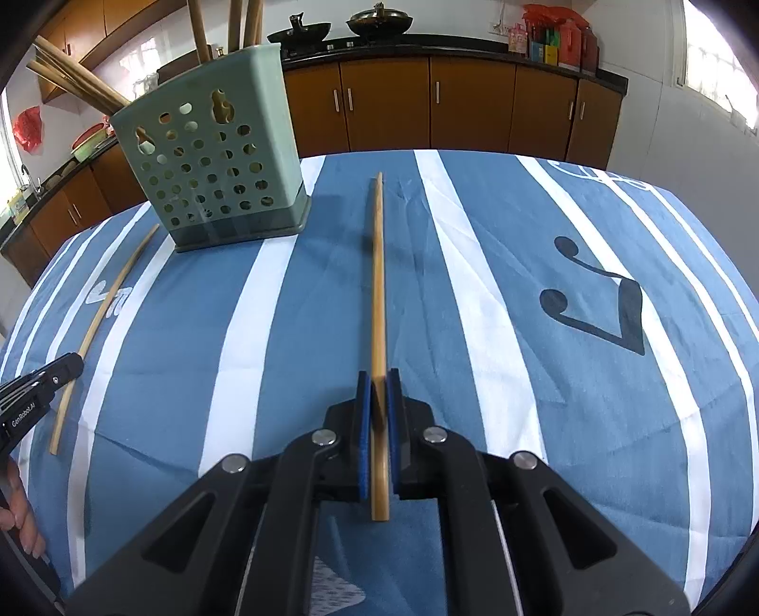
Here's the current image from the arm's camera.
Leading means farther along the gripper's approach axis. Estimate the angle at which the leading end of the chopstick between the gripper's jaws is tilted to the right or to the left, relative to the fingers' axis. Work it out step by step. Ends: upper column 377, row 172; lower column 380, row 521
Axis, lower to upper (right, down, forward): [-0.01, -0.77, 0.64]
Fingers: [-0.01, -0.25, 0.97]
Result: 0 degrees
